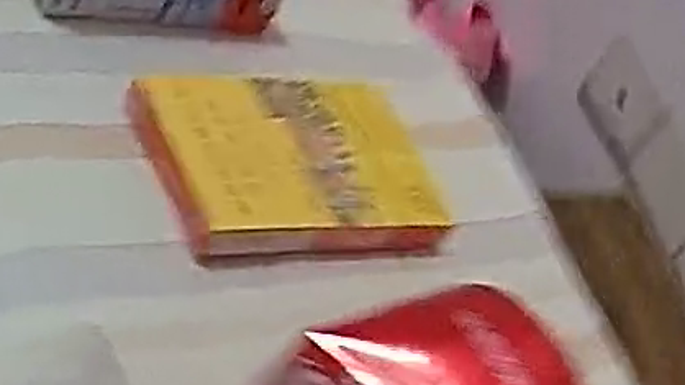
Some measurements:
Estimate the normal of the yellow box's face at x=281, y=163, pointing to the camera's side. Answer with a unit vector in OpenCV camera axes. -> (0.51, -0.60, -0.61)
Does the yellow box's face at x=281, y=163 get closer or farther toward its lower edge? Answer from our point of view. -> closer
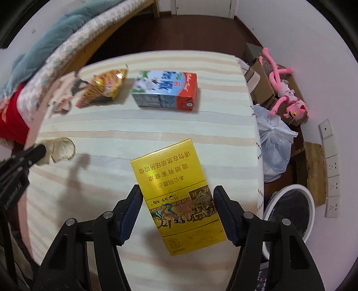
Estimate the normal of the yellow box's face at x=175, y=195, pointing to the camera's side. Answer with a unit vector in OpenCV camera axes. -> (0.01, -0.20, -0.98)
